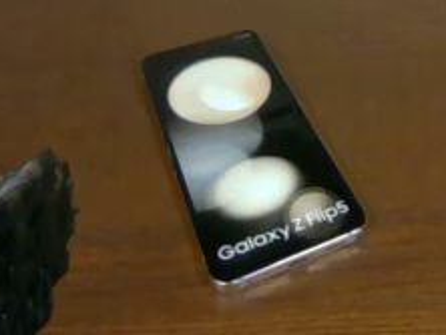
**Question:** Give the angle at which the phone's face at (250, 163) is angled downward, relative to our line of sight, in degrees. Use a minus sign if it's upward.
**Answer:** -44

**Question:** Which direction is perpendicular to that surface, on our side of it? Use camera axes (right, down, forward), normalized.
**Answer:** (-0.12, -0.68, -0.72)

